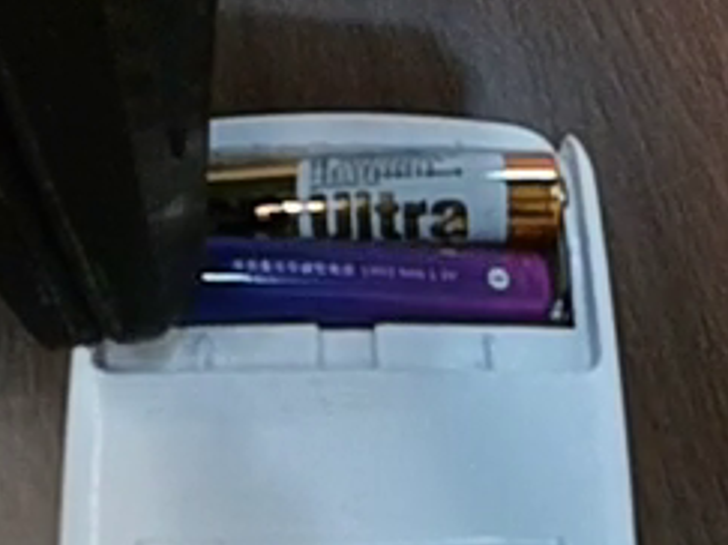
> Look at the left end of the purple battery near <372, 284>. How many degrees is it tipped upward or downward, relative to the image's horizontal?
1° upward
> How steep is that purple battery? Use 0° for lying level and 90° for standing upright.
3°
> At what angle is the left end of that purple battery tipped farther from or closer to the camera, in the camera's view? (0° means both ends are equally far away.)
6° closer to the camera
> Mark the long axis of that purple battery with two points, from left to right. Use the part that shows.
<189, 284> and <555, 291>
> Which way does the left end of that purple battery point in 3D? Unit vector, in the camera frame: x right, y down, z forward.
x=-1.00, y=-0.02, z=-0.10
